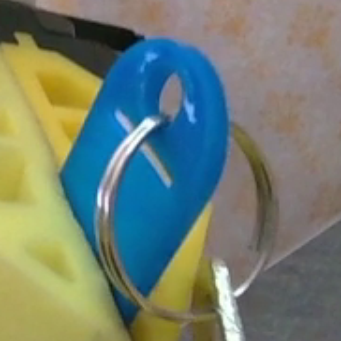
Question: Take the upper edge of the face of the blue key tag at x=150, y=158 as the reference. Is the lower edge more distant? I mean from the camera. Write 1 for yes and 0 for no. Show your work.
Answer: Normal (right, down, forward): (-0.75, -0.10, -0.66)
Result: 0

